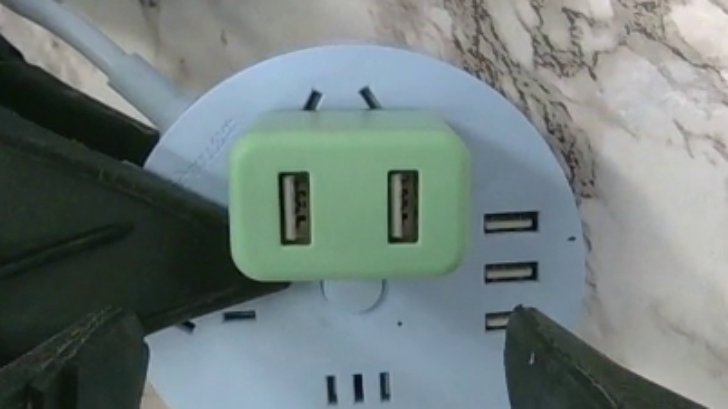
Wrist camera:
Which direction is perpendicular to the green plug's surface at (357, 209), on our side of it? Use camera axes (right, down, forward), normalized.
(0.04, 0.22, -0.97)
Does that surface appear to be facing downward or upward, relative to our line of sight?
downward
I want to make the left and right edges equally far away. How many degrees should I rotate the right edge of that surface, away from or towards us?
turn it 2 deg towards us
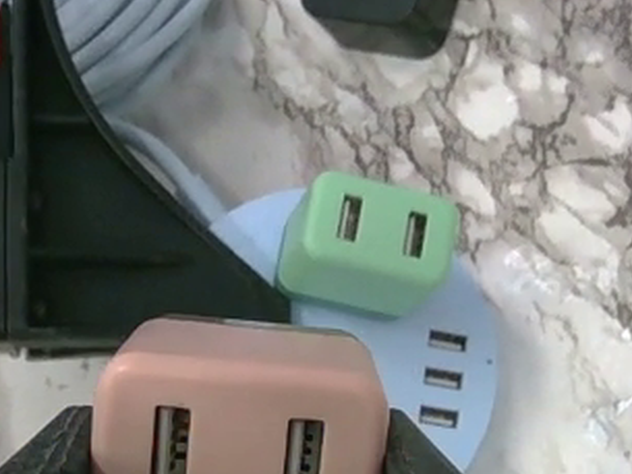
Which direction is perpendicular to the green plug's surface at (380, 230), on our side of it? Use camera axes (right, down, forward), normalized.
(0.22, -0.24, -0.94)
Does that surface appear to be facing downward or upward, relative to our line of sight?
upward
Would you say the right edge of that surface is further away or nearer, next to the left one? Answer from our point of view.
further away
